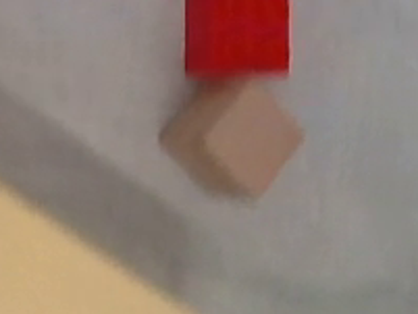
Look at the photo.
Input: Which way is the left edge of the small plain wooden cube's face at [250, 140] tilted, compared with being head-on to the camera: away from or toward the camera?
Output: toward the camera
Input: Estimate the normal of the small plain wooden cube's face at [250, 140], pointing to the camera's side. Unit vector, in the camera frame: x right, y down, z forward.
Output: (0.51, 0.06, -0.86)
